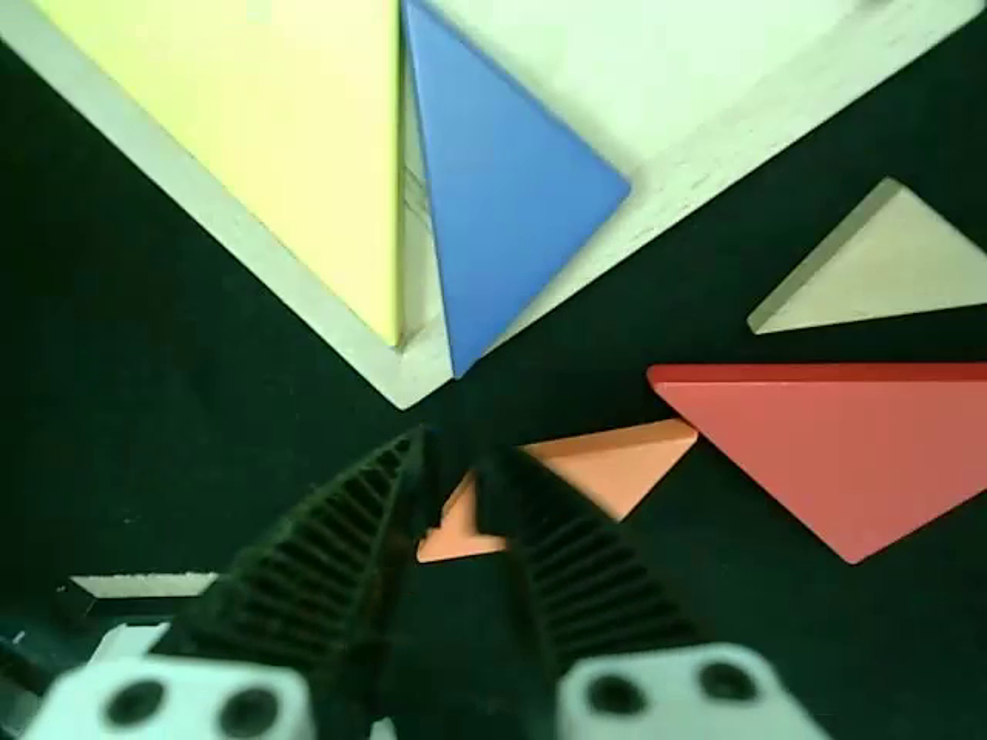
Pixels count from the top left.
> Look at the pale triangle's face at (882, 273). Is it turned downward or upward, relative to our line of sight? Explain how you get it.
Normal (right, down, forward): [-0.05, 0.47, -0.88]
Result: Down
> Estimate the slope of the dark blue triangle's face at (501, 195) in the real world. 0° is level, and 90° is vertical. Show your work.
Normal (right, down, forward): [-0.02, 0.49, -0.87]
Up: [-0.04, 0.51, -0.86]
Result: 2 deg
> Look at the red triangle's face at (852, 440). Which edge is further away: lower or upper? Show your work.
Normal (right, down, forward): [-0.05, 0.50, -0.87]
Result: Lower
